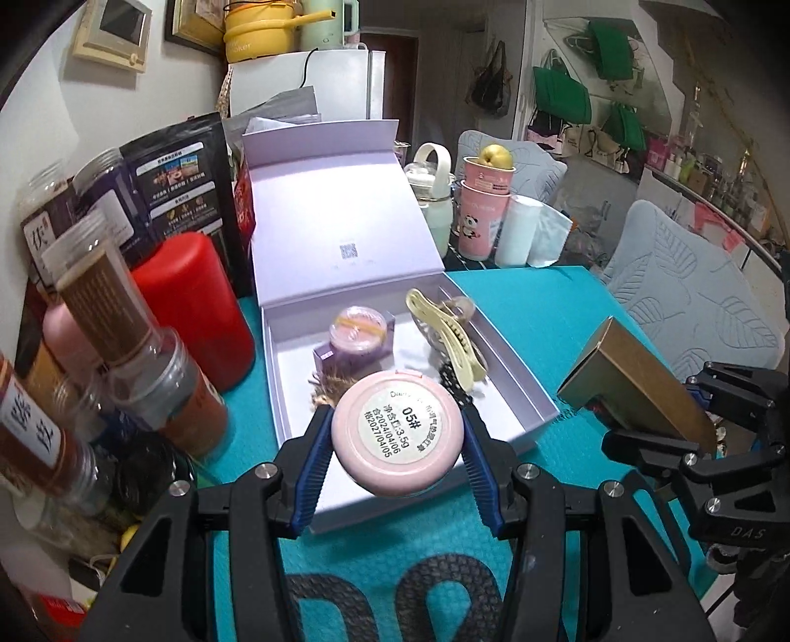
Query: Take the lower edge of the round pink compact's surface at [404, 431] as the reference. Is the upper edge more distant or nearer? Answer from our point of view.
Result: More distant.
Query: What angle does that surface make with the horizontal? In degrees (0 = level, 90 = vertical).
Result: 7°.
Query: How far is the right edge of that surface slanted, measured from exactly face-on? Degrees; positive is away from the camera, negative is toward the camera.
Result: 4
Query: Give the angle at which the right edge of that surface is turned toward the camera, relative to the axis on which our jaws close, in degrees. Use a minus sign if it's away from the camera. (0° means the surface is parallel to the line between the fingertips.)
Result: -1
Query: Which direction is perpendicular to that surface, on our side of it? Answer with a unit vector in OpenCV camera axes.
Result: (0.04, -0.65, -0.76)
